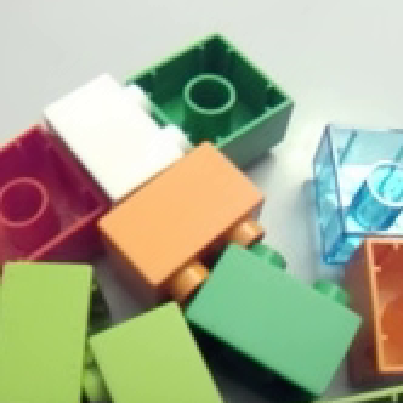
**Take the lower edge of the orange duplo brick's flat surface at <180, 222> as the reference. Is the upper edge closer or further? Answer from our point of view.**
further

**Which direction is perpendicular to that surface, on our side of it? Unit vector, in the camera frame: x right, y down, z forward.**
x=0.04, y=-0.46, z=-0.89

